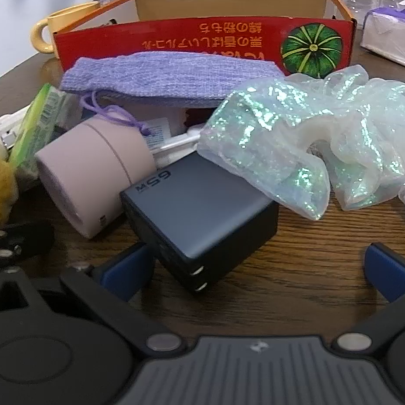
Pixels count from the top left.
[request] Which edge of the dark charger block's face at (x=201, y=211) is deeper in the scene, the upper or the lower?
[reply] upper
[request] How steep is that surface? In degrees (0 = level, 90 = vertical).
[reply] 2 degrees
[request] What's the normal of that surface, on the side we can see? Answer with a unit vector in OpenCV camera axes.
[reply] x=-0.10, y=-0.69, z=-0.71
